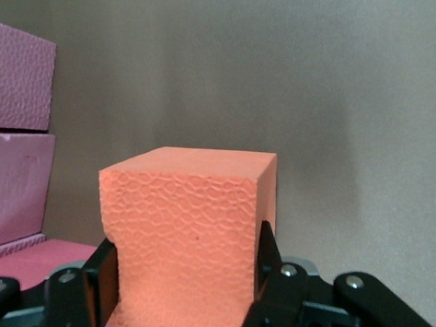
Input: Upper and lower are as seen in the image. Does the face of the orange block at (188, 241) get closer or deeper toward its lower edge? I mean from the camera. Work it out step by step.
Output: Normal (right, down, forward): x=-0.22, y=0.13, z=-0.97
Result: Deeper.
